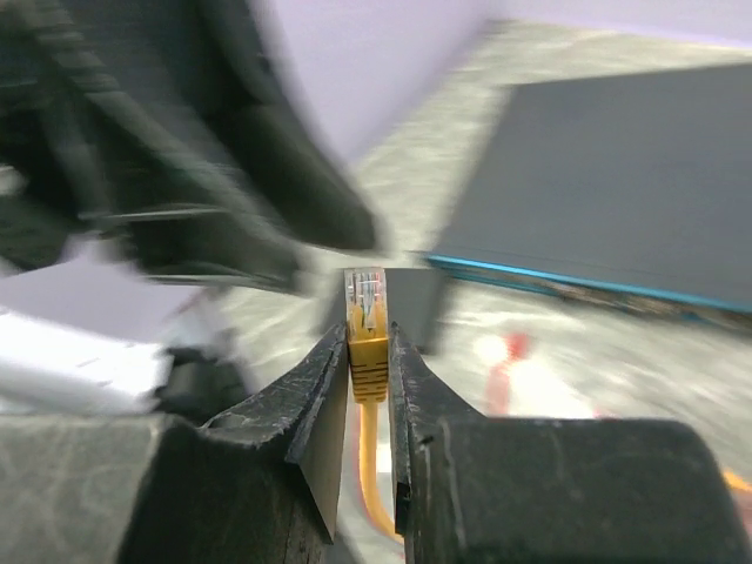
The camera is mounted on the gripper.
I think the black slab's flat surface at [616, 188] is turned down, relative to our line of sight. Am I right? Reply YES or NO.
NO
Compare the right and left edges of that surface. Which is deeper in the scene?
Left.
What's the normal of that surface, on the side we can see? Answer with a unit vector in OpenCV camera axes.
[-0.48, -0.51, -0.71]
